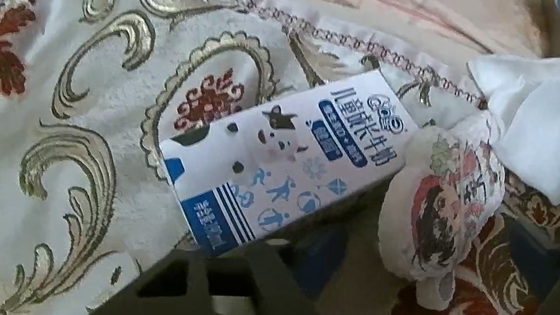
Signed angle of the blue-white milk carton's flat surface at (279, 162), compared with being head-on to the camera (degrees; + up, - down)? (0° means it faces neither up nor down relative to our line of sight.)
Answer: 26
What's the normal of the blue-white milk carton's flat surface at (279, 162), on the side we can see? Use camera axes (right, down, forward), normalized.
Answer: [0.12, -0.45, -0.89]
